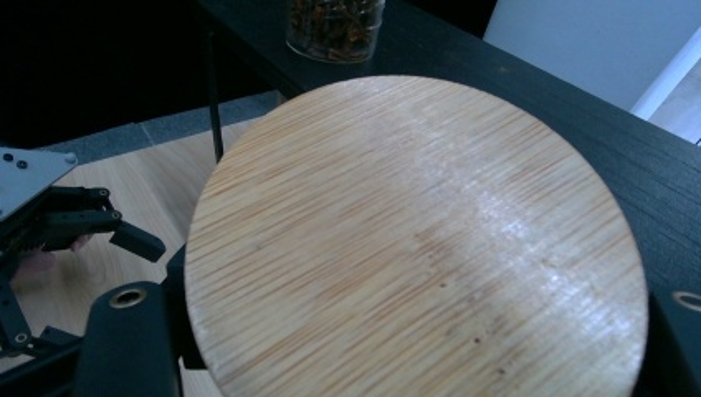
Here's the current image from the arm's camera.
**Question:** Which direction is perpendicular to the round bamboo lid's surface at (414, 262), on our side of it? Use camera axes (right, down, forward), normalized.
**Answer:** x=0.02, y=-0.51, z=-0.86

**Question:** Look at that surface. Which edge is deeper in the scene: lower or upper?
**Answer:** The upper edge.

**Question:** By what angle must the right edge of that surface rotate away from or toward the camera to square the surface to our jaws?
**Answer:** Turn it toward the camera by 1°.

